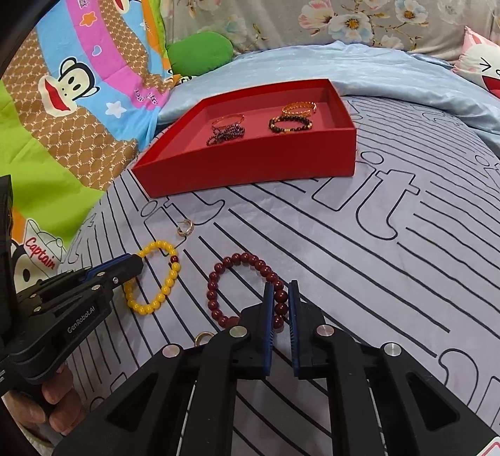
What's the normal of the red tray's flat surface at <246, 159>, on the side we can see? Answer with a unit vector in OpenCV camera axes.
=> (-0.15, 0.80, -0.58)
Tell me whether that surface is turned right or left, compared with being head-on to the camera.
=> left
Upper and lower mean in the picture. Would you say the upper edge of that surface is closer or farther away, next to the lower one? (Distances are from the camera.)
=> closer
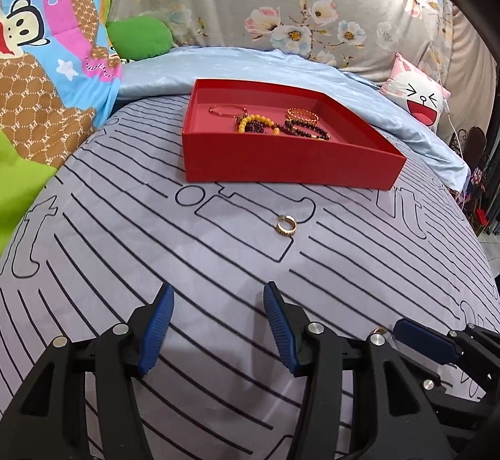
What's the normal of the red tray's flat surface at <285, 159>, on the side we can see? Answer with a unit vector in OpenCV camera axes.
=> (0.13, 0.79, -0.59)
